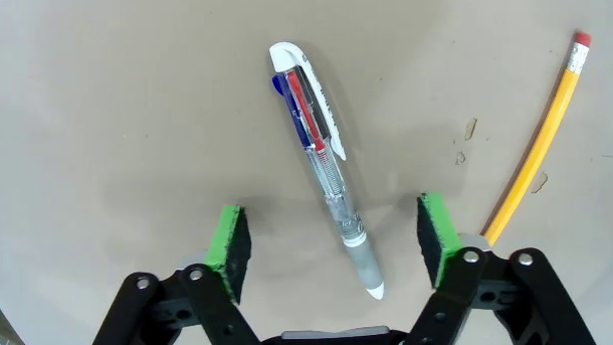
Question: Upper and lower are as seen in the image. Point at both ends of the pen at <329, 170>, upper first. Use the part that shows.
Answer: <284, 41> and <376, 300>

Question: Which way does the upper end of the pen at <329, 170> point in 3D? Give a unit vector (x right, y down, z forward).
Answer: (-0.31, -0.80, -0.52)

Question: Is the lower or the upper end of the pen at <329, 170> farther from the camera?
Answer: the lower end

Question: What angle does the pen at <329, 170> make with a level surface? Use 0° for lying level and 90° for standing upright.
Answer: 1 degree

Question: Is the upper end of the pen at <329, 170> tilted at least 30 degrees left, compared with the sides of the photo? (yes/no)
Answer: no

